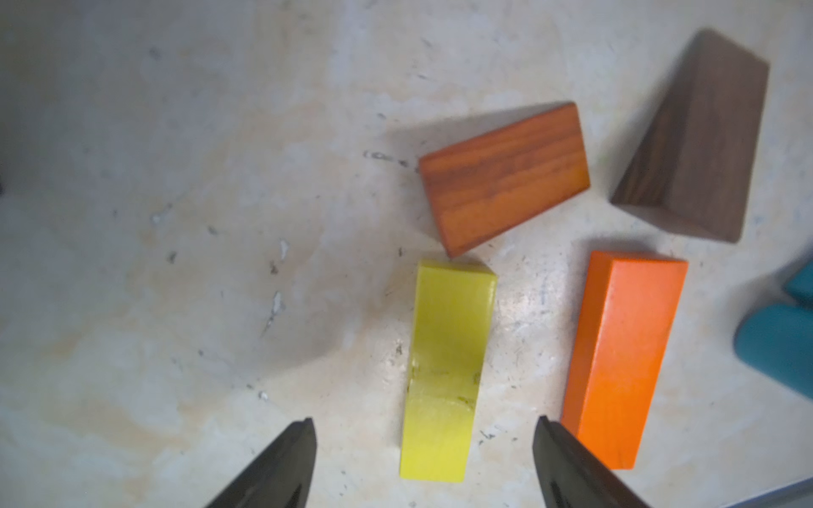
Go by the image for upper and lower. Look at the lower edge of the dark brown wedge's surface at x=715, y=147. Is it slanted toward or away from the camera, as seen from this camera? toward
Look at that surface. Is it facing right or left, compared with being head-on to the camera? right
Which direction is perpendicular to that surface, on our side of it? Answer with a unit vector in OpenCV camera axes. (0.08, -0.08, -0.99)
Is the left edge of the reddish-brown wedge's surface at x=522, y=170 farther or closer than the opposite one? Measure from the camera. closer
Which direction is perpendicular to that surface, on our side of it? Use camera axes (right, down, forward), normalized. (0.24, 0.04, -0.97)
